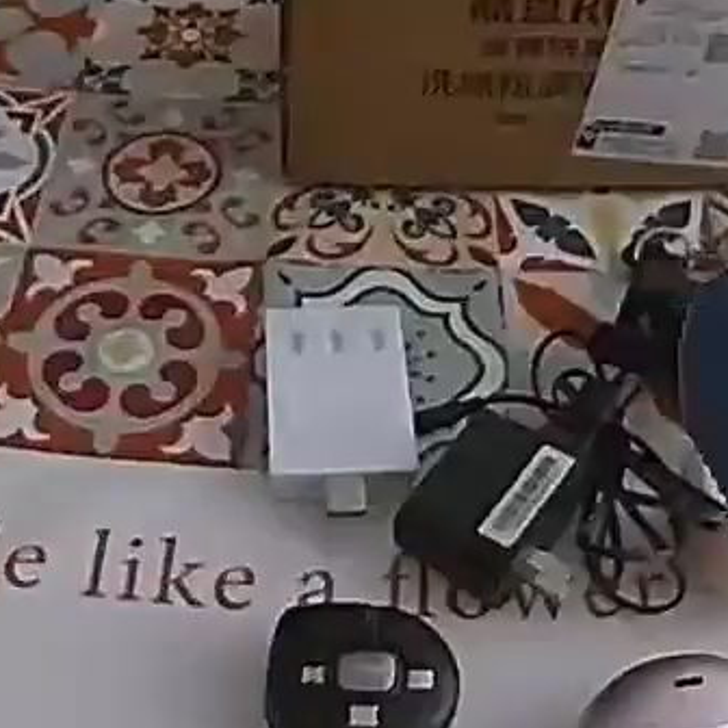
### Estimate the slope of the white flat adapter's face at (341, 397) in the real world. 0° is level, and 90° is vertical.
1°

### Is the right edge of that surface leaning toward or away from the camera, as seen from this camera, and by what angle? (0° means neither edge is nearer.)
Away from the camera by 4°

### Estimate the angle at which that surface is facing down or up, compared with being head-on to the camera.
Up by 40°

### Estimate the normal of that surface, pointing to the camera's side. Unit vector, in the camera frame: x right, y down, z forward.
x=0.07, y=-0.66, z=-0.75

